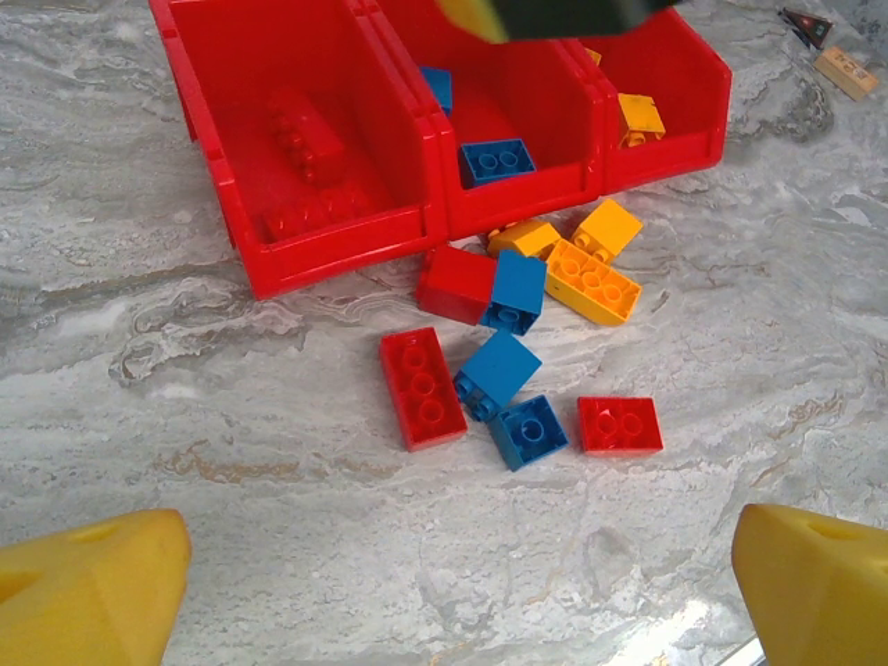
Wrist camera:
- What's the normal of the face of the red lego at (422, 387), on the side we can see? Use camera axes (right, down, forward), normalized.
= (0.11, -0.39, -0.91)
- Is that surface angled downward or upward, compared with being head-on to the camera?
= up
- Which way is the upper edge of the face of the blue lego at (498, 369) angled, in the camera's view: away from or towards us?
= away
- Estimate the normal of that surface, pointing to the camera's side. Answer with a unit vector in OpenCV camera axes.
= (0.19, -0.42, -0.89)
